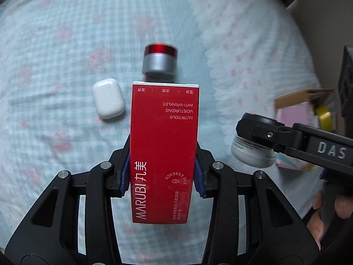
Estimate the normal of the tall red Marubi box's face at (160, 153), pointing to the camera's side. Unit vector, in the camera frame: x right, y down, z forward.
x=0.13, y=0.13, z=-0.98
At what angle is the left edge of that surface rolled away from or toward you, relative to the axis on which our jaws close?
1 deg toward me.
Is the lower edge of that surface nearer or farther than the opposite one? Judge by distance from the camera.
Farther.
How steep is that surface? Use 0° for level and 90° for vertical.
9 deg.
